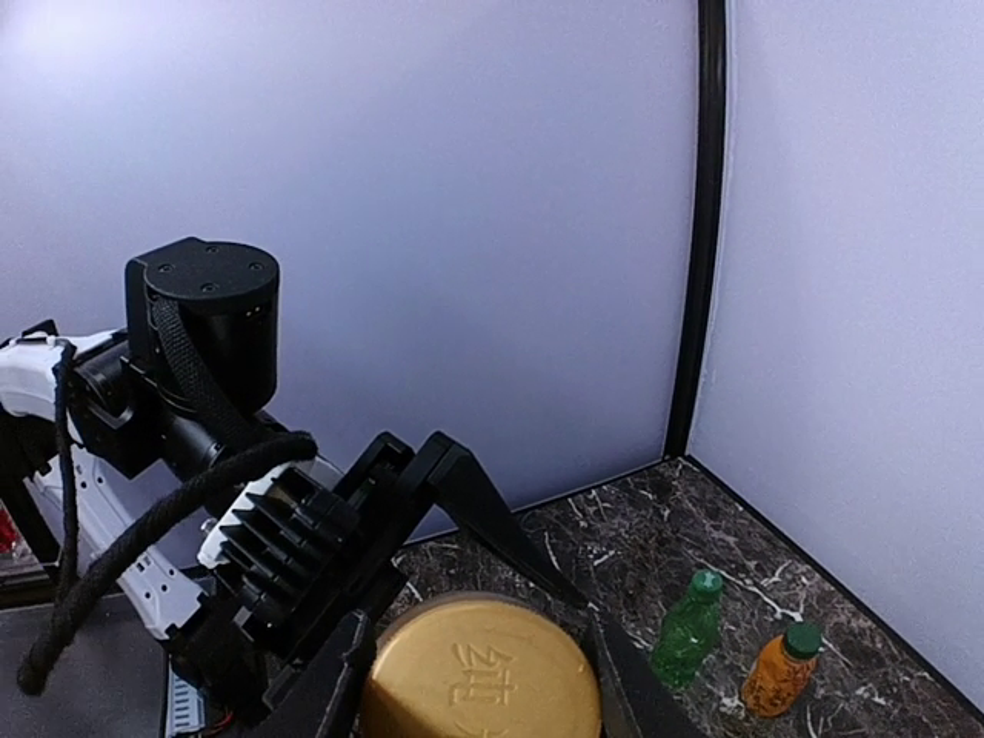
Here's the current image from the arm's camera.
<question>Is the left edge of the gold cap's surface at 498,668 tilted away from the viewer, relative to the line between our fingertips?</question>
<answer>no</answer>
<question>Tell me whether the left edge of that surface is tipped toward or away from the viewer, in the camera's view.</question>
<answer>toward</answer>
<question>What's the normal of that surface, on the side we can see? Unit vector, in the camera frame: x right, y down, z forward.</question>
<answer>(0.17, -0.61, -0.78)</answer>
